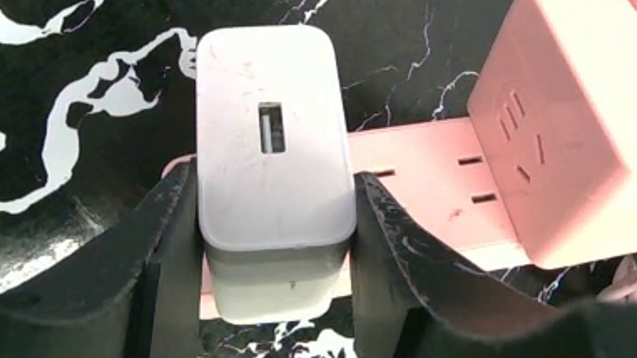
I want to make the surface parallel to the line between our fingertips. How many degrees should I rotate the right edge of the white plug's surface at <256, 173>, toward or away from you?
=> Turn it toward me by 3 degrees.
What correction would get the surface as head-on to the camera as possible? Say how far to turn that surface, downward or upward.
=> Turn it down by 26 degrees.
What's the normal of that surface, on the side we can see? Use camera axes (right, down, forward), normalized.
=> x=0.10, y=-0.42, z=-0.90
